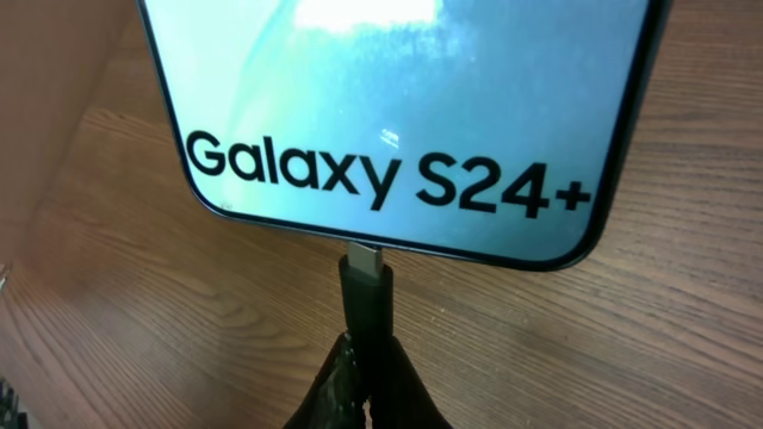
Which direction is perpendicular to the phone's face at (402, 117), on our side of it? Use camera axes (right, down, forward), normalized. [-0.25, 0.41, -0.88]
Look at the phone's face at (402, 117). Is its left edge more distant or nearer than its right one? more distant
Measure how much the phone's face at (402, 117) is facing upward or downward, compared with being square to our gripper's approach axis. 0 degrees
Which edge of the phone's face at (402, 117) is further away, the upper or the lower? lower
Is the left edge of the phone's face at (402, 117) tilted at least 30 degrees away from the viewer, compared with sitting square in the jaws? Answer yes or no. no
